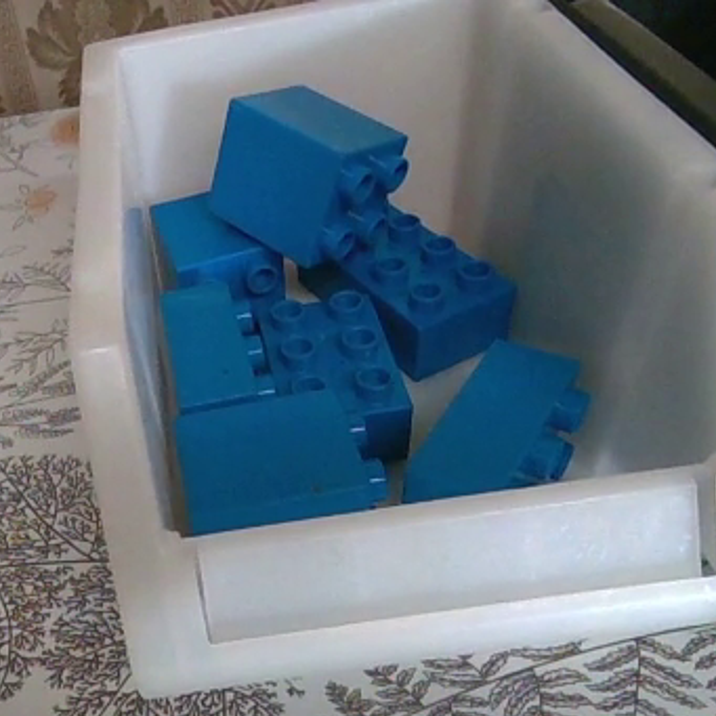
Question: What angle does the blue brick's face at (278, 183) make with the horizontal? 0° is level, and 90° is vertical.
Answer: 71 degrees.

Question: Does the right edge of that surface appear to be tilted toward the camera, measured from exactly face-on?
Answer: Yep.

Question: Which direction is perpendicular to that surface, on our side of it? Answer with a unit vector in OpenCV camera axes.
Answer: (-0.56, 0.23, -0.80)

